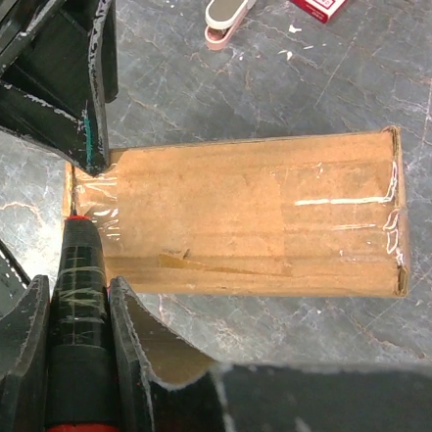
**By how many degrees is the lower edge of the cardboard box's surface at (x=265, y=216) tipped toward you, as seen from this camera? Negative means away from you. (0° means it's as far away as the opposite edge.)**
3

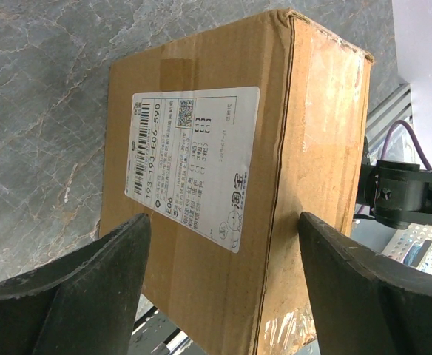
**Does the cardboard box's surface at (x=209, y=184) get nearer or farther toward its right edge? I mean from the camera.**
Nearer.

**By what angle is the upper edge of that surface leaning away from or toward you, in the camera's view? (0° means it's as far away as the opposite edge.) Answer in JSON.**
{"direction": "none", "degrees": 0}

